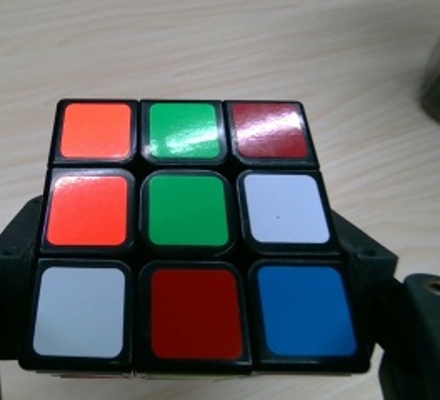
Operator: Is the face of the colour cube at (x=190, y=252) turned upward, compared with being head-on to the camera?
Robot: Yes.
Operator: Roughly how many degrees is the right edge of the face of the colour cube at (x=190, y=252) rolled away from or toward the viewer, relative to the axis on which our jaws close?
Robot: Toward by 1°.
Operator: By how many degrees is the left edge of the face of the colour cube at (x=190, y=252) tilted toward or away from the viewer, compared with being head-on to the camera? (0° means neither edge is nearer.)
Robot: Toward by 7°.
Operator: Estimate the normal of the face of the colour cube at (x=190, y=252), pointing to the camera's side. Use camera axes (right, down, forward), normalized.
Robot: [0.17, -0.47, -0.87]
